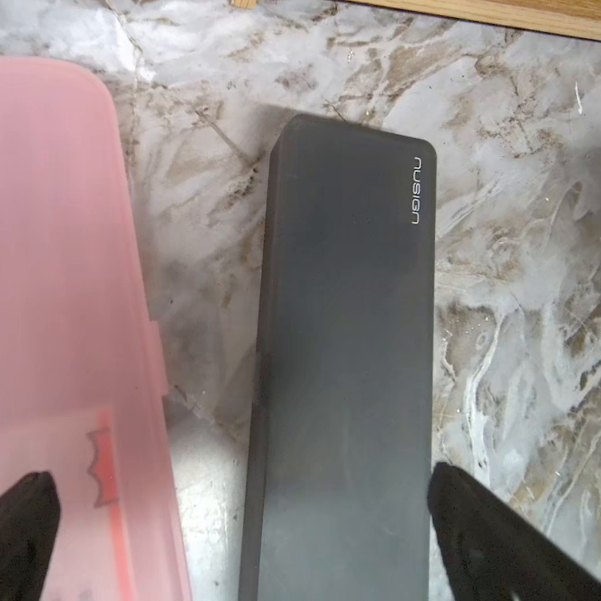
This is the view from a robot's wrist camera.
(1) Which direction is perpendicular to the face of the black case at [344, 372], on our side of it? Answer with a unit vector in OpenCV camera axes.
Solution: [0.35, -0.03, -0.94]
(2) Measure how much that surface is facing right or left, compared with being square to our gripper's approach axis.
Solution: 14 degrees right
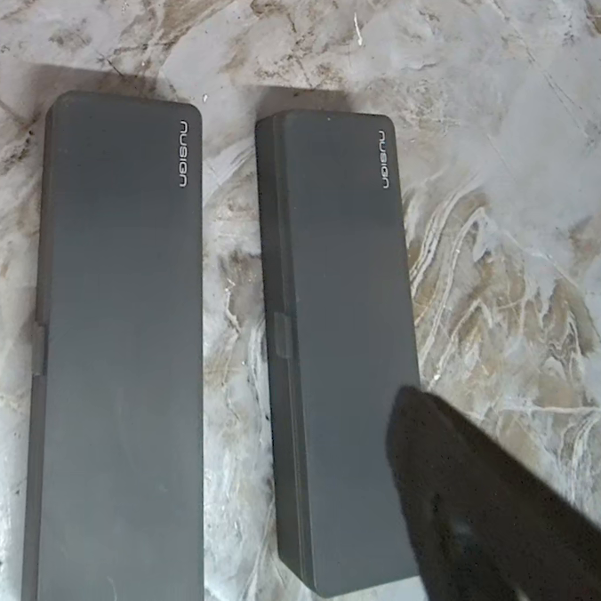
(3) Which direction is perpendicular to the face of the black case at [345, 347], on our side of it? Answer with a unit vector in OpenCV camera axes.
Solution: [0.58, 0.08, -0.81]
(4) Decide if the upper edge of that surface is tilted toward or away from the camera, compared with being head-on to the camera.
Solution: Toward the camera
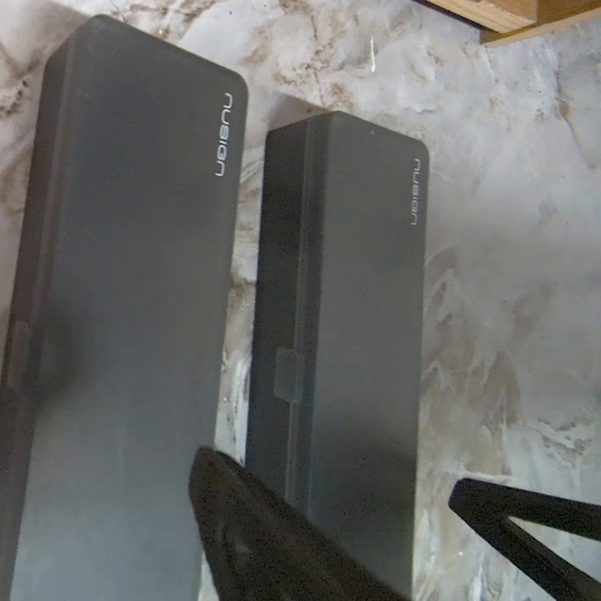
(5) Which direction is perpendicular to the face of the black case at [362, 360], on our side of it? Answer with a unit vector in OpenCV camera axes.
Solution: [0.82, 0.07, -0.56]
